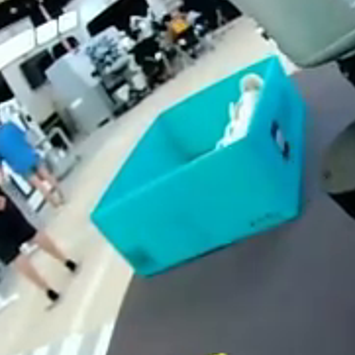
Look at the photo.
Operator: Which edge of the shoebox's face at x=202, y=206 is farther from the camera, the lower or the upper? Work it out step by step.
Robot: Normal (right, down, forward): x=-0.24, y=0.56, z=-0.79
Result: the lower edge
